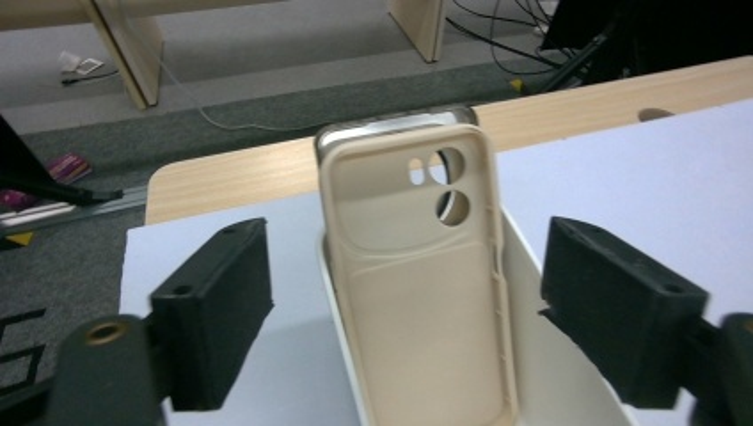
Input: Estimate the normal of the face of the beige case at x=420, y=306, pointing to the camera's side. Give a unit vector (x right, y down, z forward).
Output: [0.22, 0.15, -0.96]
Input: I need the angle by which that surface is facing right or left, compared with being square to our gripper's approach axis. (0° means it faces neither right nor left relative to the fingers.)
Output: right by 13°
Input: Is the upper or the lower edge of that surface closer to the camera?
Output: upper
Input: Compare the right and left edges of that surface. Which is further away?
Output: right
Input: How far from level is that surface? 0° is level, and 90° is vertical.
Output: 49°
